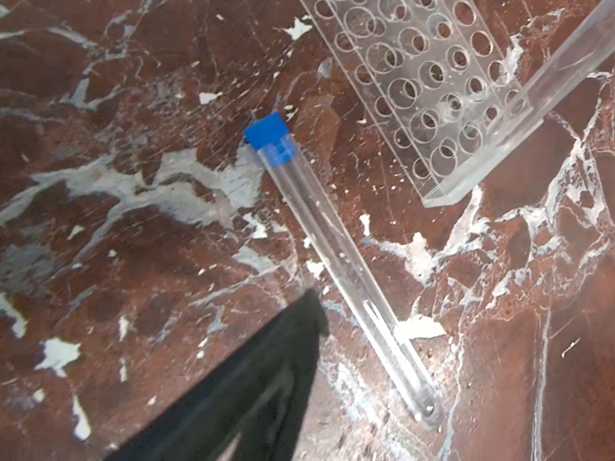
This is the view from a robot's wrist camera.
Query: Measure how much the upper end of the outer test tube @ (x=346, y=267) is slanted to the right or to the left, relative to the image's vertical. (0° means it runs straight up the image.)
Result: Left by 30 degrees
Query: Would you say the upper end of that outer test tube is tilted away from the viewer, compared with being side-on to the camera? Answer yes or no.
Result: No
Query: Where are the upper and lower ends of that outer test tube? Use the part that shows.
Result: (x=262, y=119) and (x=437, y=426)
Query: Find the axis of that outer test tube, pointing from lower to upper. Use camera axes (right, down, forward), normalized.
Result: (-0.52, -0.84, -0.17)
